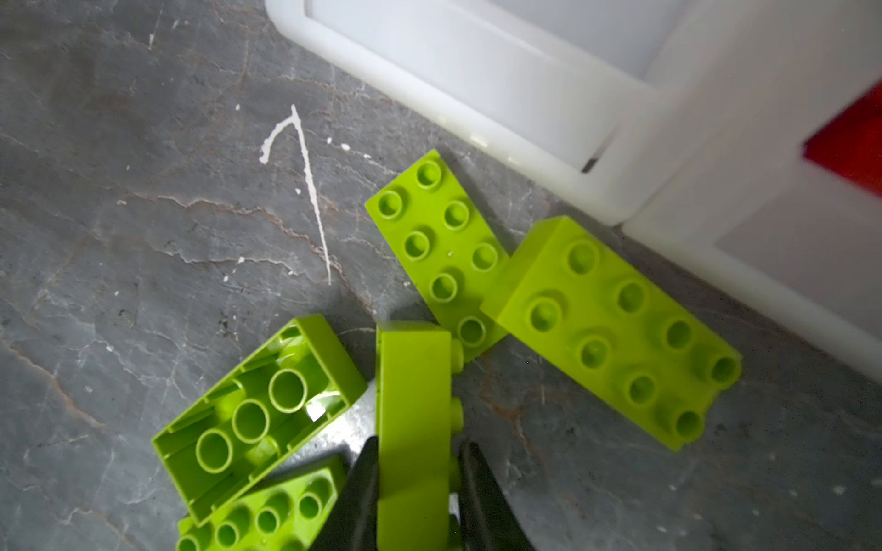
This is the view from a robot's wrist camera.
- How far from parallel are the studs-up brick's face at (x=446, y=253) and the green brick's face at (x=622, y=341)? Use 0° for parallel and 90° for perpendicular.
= 10 deg
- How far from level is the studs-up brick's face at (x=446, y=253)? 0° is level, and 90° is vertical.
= 1 deg
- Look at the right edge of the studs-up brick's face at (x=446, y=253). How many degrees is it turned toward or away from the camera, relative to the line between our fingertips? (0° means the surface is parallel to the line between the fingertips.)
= 7 deg toward the camera
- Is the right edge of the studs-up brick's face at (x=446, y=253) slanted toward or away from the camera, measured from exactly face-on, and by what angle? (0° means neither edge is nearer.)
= 3 deg toward the camera
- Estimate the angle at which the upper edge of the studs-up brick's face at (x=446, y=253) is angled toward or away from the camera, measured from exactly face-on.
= 7 deg away from the camera
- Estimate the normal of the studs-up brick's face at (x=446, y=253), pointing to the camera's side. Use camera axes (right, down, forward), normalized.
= [-0.07, -0.05, -1.00]
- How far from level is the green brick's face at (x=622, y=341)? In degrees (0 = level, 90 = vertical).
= 10 deg
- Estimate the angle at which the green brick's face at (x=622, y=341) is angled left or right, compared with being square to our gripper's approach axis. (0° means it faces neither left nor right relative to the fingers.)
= 0 deg
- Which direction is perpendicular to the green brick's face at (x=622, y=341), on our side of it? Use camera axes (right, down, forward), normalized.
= [0.06, 0.07, -1.00]
